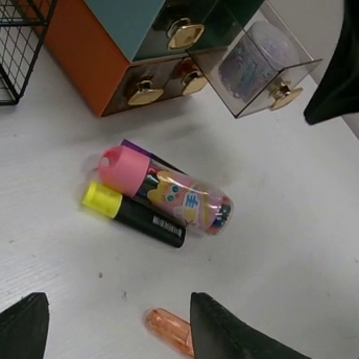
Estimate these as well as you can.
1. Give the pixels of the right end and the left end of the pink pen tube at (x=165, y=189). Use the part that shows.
(x=228, y=220) and (x=101, y=157)
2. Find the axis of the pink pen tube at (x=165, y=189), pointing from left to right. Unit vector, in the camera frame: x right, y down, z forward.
(0.87, 0.44, 0.23)
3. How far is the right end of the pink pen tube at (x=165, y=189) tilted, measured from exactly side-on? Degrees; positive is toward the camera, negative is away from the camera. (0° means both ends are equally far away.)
-12
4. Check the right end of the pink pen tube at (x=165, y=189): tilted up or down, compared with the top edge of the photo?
down
